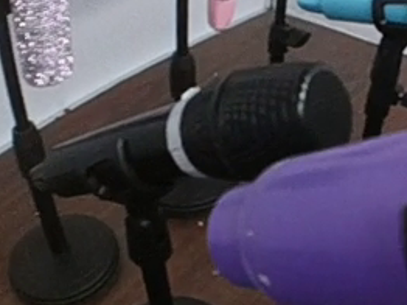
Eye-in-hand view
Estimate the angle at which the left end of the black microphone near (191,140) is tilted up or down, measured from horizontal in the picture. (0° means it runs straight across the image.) 17° down
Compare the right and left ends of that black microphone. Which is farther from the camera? the left end
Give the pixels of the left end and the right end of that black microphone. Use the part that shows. (36,192) and (349,96)
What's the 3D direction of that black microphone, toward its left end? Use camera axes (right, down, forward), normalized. x=-0.66, y=0.17, z=0.73
